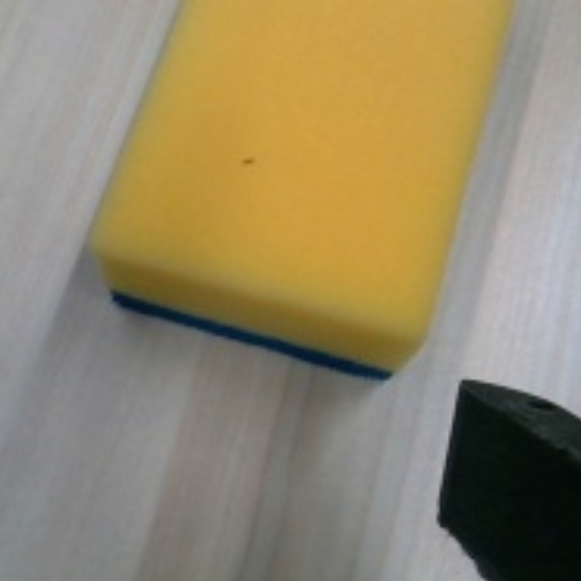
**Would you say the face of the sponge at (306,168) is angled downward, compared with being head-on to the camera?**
Nope.

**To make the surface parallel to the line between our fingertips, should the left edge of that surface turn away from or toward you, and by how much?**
Turn it toward me by 6 degrees.

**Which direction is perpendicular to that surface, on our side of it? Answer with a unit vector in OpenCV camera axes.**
x=0.10, y=-0.37, z=-0.92

